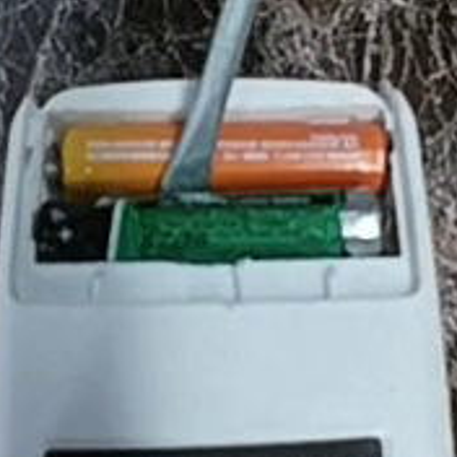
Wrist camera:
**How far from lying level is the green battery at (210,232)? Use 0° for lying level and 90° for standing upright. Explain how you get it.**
Ends: right (383,228); left (37,234)
Axis, left to right (right, down, forward): (1.00, -0.02, 0.00)
Up: (-0.31, -0.02, -0.95)
Result: 18 degrees

